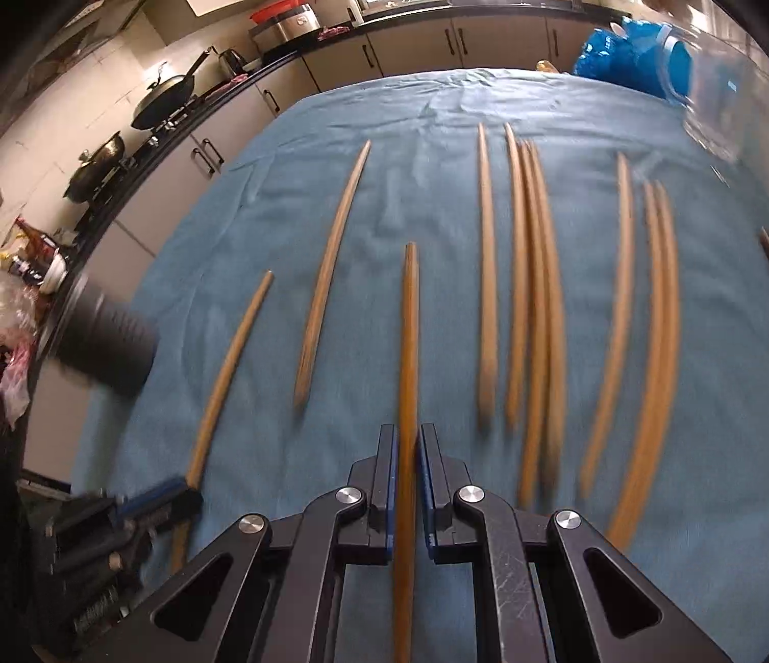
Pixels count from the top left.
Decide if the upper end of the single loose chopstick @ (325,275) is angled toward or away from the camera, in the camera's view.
Away from the camera

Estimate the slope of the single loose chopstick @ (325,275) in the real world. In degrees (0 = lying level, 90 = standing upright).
0 degrees

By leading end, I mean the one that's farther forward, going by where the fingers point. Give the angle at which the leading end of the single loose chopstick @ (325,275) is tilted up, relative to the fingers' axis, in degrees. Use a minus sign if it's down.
51

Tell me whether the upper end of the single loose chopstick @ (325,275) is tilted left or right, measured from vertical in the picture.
Right

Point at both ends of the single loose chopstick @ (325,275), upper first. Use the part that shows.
(366,140) and (298,415)

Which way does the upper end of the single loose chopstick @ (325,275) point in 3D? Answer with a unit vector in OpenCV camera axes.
[0.09, -0.88, 0.46]

